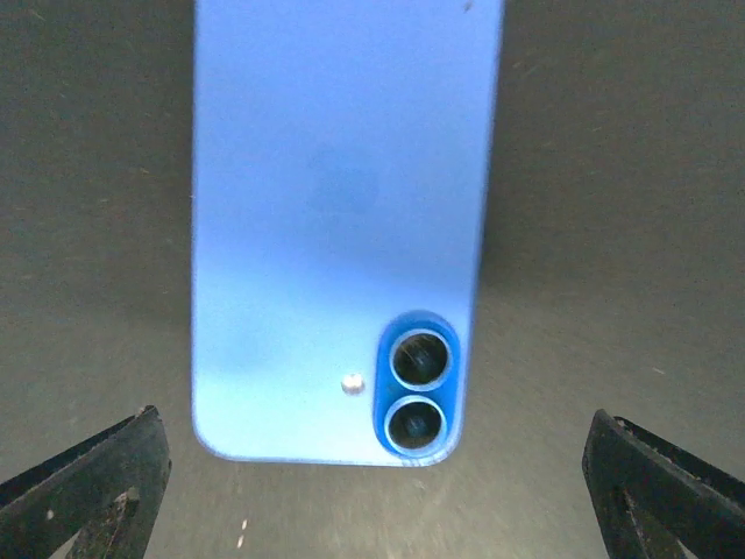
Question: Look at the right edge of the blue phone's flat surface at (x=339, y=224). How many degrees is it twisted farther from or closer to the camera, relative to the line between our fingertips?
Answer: Farther by 3°.

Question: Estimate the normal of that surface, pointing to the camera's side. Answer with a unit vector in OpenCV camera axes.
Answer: [0.03, 0.15, -0.99]

